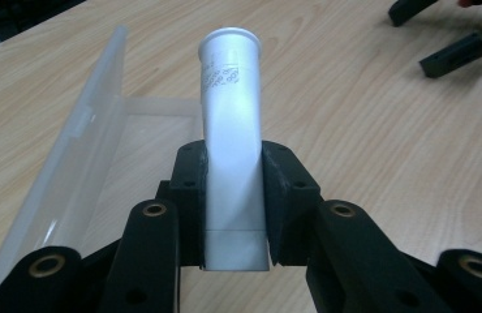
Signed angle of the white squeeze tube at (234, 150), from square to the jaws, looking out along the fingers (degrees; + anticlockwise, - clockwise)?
-1
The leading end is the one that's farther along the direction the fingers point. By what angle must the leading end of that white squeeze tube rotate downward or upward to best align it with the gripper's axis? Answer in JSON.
{"turn": "down", "degrees": 56}
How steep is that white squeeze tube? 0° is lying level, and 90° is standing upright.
18°.
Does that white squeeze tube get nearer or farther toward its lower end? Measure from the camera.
Nearer.
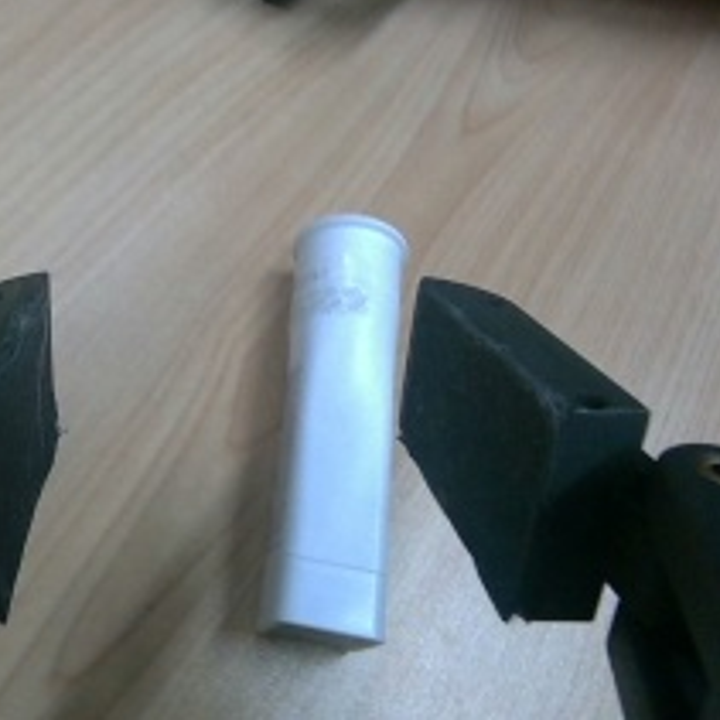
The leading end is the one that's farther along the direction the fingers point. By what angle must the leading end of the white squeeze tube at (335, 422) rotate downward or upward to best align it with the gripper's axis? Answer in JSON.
{"turn": "down", "degrees": 43}
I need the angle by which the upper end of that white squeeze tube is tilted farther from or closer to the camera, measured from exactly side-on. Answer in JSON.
{"direction": "farther", "degrees": 23}
